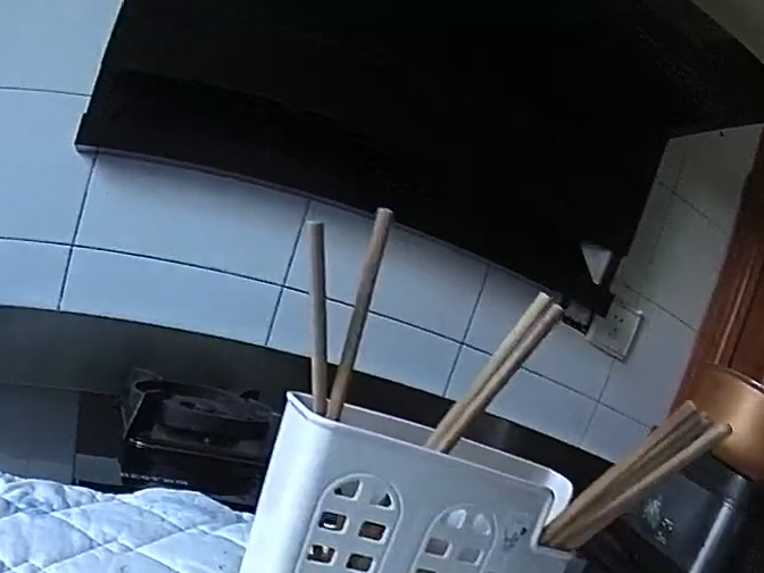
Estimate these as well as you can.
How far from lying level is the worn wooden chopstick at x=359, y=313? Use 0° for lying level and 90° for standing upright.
86°
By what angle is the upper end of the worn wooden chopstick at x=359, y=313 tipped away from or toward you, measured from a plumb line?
2° toward me
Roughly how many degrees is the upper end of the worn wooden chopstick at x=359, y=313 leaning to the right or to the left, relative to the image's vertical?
14° to the right
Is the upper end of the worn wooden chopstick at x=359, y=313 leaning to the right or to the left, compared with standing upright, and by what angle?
3° to the left
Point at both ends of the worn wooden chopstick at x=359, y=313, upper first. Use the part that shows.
x=386, y=208 and x=332, y=419
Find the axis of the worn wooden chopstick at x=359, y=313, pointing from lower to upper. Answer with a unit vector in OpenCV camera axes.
[0.25, -0.97, 0.01]
